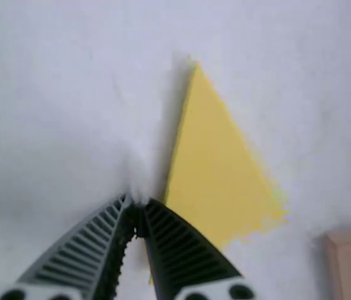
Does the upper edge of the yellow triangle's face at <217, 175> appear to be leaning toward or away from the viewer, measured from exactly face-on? toward the viewer
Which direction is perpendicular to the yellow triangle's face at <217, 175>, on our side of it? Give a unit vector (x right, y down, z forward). x=0.07, y=0.41, z=-0.91
